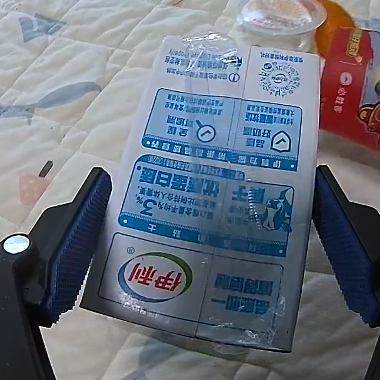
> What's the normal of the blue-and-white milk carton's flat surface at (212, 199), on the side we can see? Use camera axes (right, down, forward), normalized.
[-0.07, -0.27, -0.96]
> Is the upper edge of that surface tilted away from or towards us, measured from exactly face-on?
away
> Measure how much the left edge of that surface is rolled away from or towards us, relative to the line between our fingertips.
away by 3°
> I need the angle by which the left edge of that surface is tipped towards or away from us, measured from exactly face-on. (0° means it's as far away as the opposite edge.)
away by 1°
